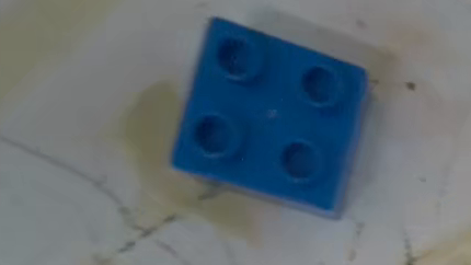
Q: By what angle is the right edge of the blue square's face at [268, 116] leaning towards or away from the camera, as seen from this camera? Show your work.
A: Normal (right, down, forward): x=-0.16, y=-0.22, z=-0.96
Result: 7° towards the camera
